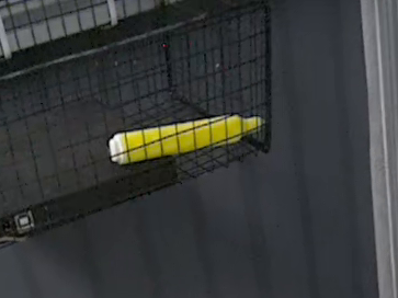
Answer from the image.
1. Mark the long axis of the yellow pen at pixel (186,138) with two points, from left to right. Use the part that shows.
(110,152) and (262,124)
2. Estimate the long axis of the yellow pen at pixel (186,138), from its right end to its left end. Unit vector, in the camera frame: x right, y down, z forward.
x=-0.87, y=0.13, z=-0.48
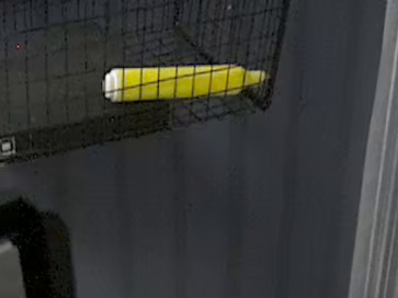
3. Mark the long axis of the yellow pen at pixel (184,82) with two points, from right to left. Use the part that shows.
(267,78) and (103,86)
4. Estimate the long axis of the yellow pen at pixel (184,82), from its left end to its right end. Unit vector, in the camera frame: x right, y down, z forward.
x=0.87, y=-0.01, z=0.49
